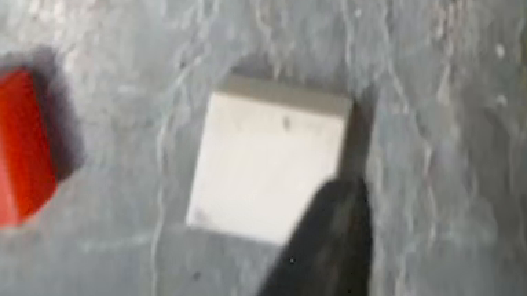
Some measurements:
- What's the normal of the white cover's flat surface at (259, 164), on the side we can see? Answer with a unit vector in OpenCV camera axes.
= (-0.25, 0.37, -0.89)
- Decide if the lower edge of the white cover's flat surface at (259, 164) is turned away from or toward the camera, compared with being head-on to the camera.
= away
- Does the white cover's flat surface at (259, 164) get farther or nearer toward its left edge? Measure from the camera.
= farther
